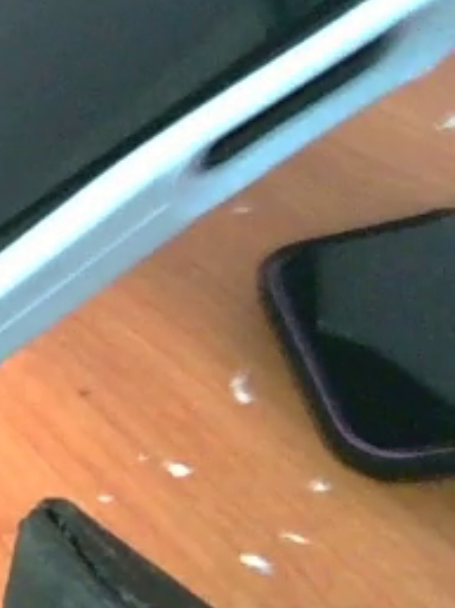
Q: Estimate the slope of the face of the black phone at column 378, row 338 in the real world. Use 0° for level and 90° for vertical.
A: 1°.
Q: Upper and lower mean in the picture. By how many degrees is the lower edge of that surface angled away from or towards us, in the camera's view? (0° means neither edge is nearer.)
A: 35° towards.
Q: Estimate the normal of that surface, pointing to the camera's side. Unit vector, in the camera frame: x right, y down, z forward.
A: x=-0.05, y=-0.60, z=-0.80
